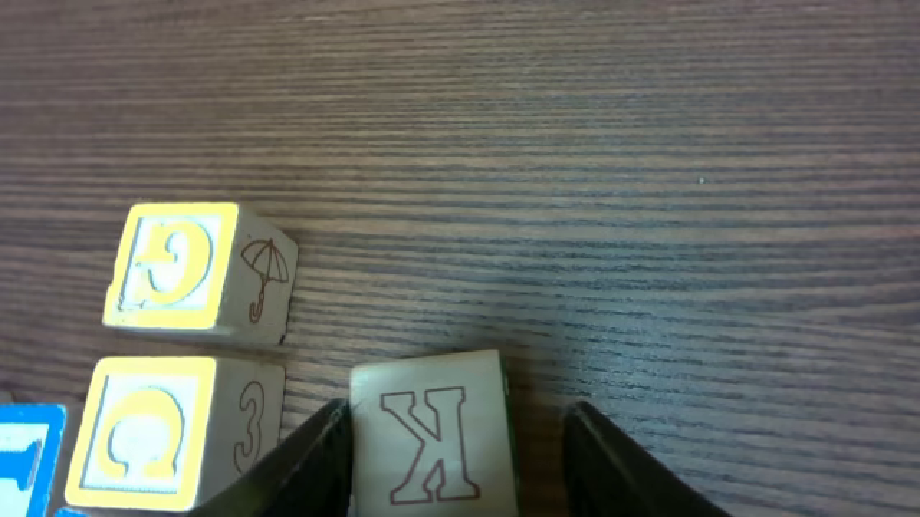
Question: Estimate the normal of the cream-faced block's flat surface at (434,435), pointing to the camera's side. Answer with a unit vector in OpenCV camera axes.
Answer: (-0.10, -0.36, -0.93)

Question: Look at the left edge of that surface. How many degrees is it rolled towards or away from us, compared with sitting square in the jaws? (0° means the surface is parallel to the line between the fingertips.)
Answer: away by 6 degrees

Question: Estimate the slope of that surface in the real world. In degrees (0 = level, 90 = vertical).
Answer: 5 degrees

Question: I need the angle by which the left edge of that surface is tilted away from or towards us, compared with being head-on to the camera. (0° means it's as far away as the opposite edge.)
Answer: away by 9 degrees

